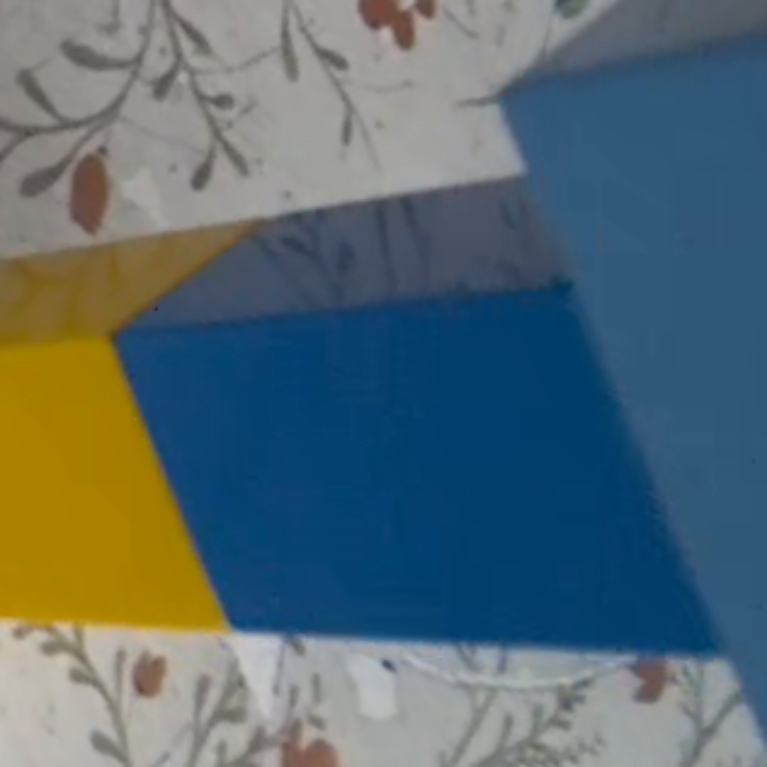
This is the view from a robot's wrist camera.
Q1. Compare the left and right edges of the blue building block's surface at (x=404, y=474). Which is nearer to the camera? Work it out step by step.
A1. Normal (right, down, forward): (-0.32, 0.44, -0.84)
Result: right

